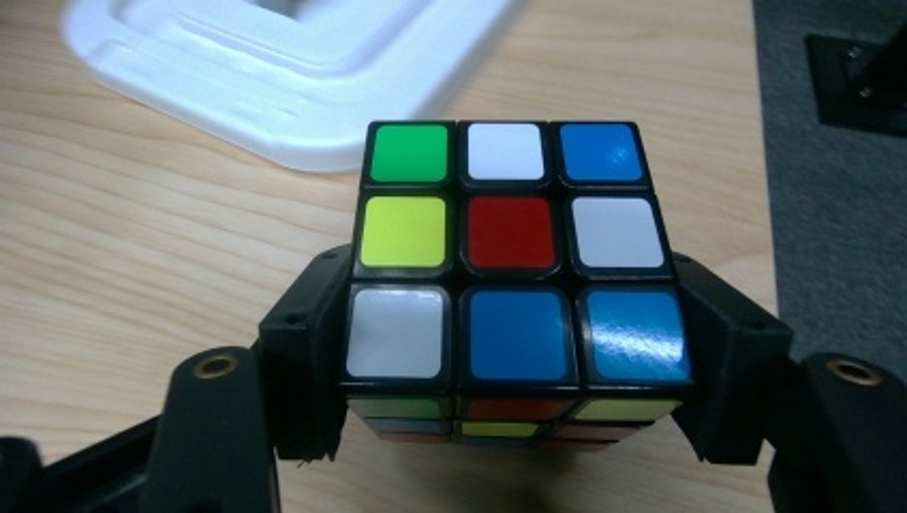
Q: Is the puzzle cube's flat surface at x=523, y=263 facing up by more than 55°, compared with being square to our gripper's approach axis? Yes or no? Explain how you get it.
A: Normal (right, down, forward): x=0.01, y=-0.43, z=-0.90
Fingers: x=-0.01, y=-0.30, z=0.96
Result: No.
